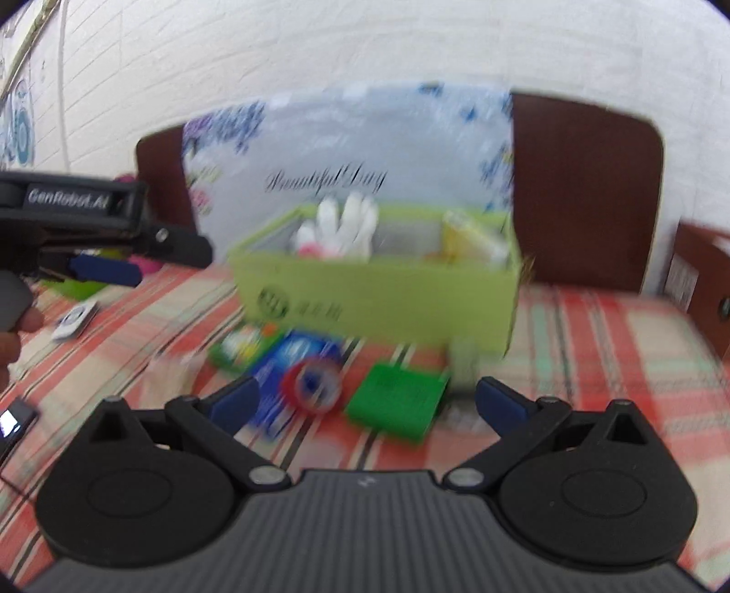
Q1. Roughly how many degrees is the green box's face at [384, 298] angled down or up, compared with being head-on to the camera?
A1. 33° down.

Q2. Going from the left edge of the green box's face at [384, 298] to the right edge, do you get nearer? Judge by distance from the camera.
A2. Yep.

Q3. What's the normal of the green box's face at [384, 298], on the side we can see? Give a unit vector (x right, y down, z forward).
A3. [-0.32, 0.52, -0.79]

